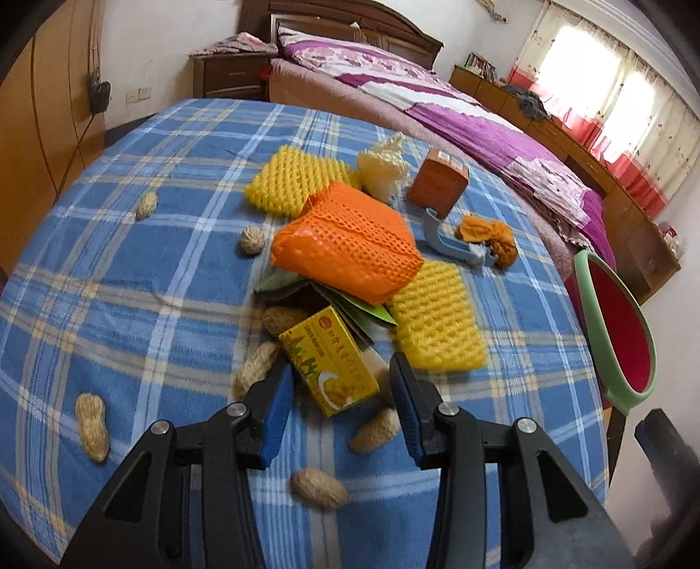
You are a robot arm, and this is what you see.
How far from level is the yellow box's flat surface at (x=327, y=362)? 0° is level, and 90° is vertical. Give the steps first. Normal (right, down, forward): [-0.02, -0.09, -1.00]
Up: [0.27, -0.58, -0.77]
Result: 36°
